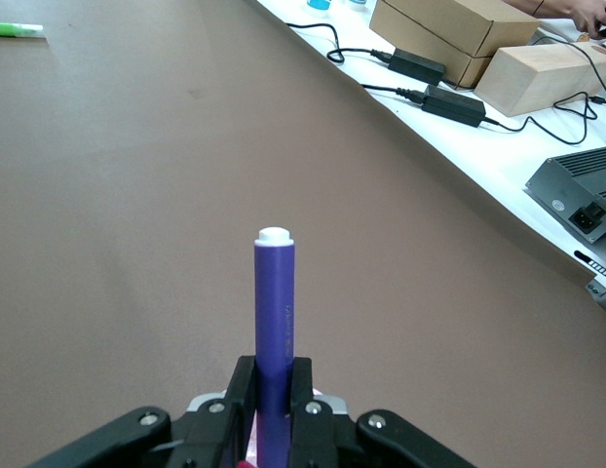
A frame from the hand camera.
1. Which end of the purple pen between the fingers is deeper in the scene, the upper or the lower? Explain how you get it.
Ends: lower (273, 467); upper (275, 227)
Axis, upper to lower (right, down, forward): [-0.02, 0.99, 0.12]
Result: the lower end
